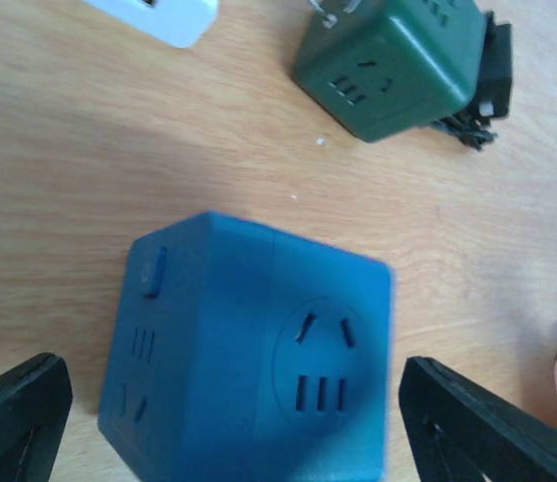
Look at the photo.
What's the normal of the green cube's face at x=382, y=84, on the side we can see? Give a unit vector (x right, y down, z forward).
(-0.30, 0.88, -0.38)

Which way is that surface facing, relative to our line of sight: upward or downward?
down

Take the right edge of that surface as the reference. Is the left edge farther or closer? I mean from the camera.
farther

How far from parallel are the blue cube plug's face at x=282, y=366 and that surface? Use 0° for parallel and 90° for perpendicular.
90 degrees

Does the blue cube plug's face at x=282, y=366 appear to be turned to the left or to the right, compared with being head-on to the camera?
right

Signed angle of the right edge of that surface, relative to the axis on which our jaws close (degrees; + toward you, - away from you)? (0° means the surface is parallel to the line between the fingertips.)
-31

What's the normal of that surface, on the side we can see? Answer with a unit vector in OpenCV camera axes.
(0.61, -0.14, -0.78)

